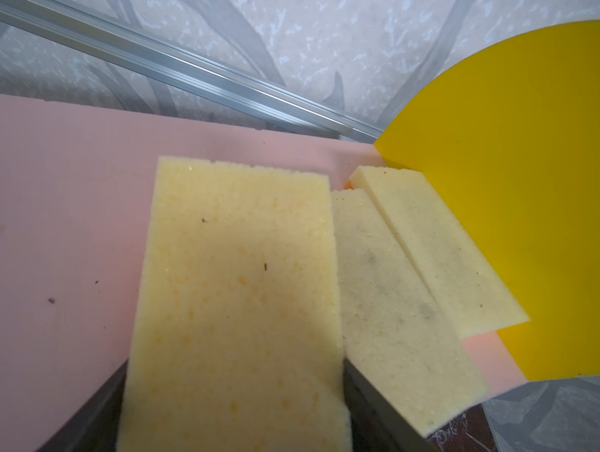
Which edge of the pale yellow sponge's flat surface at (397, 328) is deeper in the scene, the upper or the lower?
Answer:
upper
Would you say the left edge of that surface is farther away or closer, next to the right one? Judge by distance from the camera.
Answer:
closer
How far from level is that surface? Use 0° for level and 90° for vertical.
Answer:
1 degree
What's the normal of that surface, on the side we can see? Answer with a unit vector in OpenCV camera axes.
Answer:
(0.45, -0.55, -0.70)
